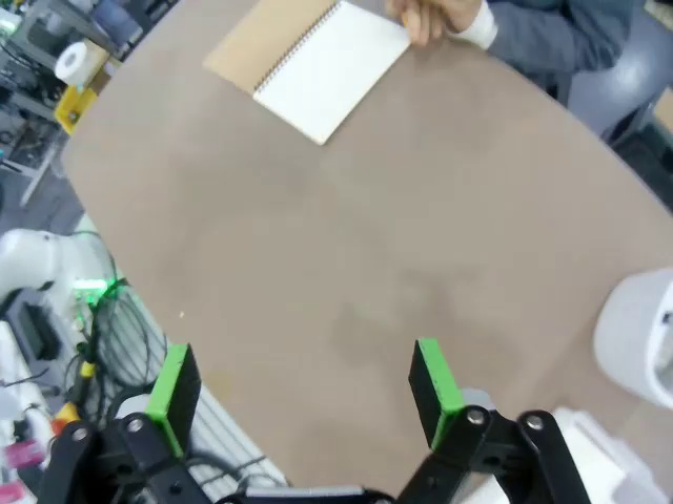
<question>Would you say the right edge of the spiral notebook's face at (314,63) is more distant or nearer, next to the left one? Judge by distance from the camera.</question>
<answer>Nearer</answer>
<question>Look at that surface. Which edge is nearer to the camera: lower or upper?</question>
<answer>Lower</answer>
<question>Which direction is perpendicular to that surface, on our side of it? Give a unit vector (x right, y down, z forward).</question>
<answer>[-0.26, -0.12, -0.96]</answer>
